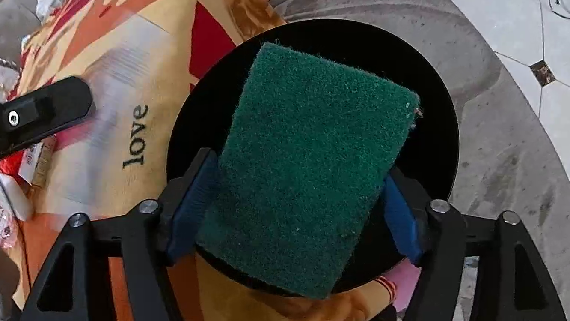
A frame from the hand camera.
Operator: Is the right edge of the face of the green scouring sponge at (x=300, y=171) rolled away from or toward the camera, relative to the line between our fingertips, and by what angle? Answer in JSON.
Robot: {"direction": "toward", "degrees": 12}
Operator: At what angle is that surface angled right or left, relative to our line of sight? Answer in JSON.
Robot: {"direction": "left", "degrees": 10}
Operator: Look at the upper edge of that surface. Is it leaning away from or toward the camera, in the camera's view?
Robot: toward
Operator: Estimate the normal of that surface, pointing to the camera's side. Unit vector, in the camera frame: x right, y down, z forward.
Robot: x=-0.22, y=0.14, z=-0.97
